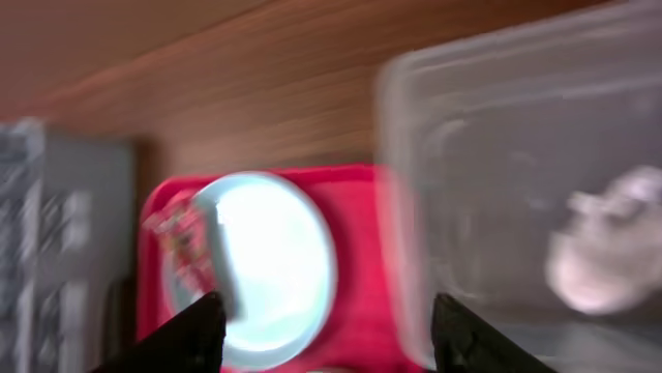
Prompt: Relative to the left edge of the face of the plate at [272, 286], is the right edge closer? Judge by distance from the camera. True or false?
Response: true

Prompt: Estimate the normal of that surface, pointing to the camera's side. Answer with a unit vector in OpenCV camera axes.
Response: (-0.35, -0.05, -0.93)

